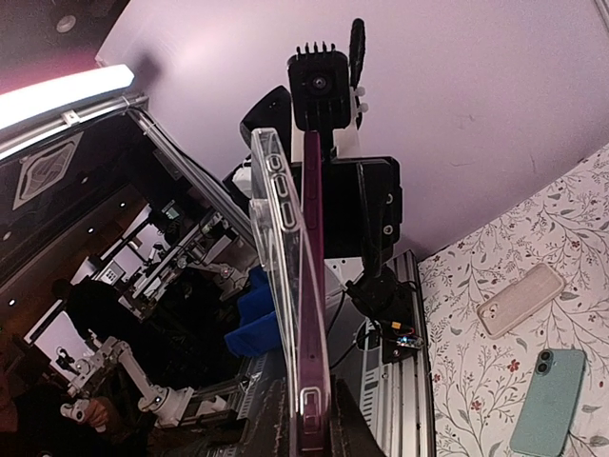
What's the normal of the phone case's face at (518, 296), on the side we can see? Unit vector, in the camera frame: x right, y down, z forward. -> (-0.66, -0.69, -0.31)
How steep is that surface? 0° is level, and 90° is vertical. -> 2°
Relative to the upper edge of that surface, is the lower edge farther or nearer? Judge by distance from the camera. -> nearer
